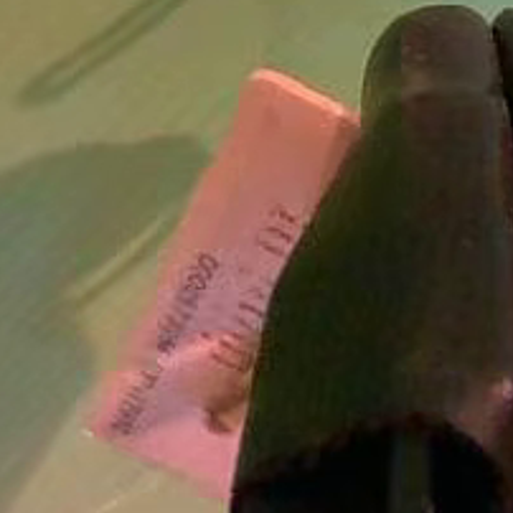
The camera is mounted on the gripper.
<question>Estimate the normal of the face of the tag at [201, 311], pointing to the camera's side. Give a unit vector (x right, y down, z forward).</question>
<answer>[-0.57, 0.32, -0.76]</answer>
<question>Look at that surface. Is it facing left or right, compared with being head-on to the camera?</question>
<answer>left</answer>
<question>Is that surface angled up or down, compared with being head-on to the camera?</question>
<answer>down</answer>
